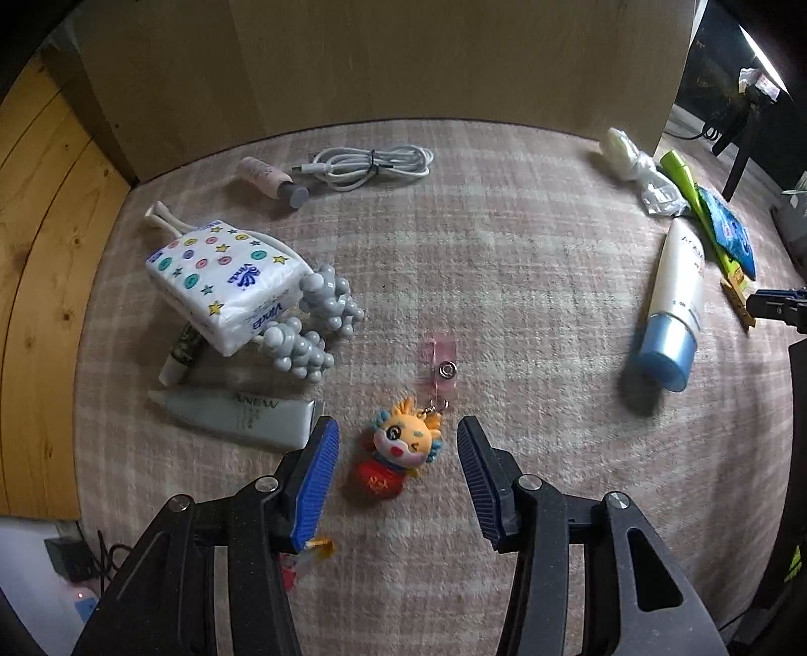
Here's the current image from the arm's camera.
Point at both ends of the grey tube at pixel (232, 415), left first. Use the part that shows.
(147, 393) and (320, 431)
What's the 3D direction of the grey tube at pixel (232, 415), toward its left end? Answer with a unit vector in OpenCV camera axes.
[-1.00, -0.09, 0.03]
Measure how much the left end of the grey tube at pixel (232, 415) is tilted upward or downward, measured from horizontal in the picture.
upward by 13 deg
